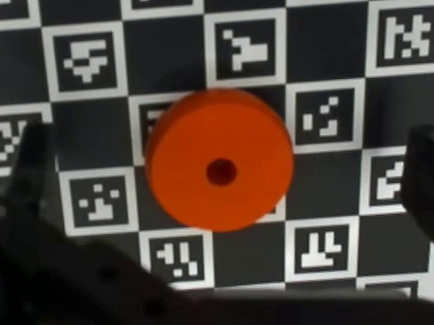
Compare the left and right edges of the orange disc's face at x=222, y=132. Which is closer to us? left
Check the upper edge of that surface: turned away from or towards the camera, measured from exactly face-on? towards
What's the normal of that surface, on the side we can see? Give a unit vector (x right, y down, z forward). (0.14, 0.47, -0.87)
